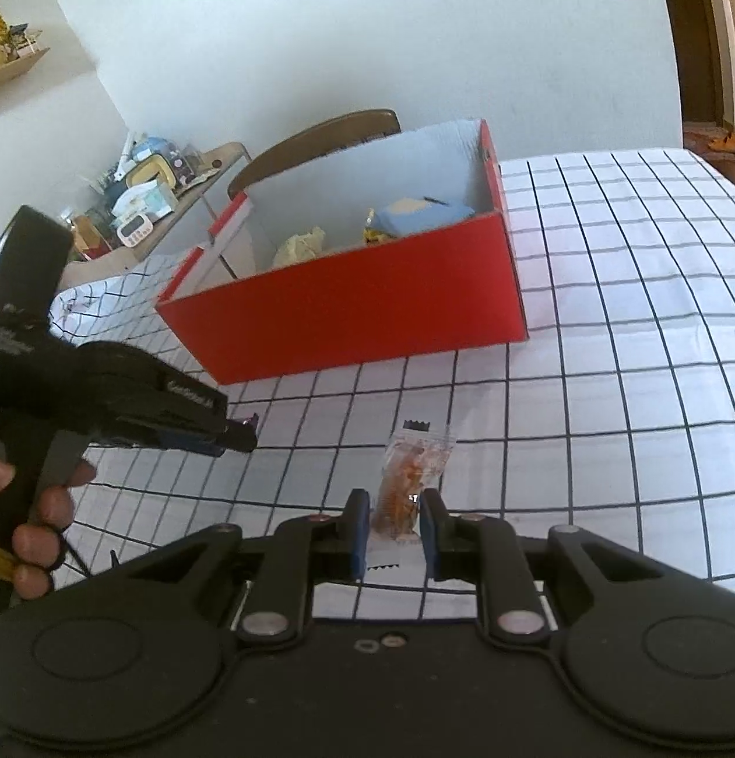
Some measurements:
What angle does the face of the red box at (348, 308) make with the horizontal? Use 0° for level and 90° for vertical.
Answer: 85 degrees
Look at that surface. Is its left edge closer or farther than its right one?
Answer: farther
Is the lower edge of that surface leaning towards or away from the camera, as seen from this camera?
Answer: away
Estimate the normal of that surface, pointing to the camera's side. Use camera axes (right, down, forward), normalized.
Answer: [-0.13, 0.81, -0.57]
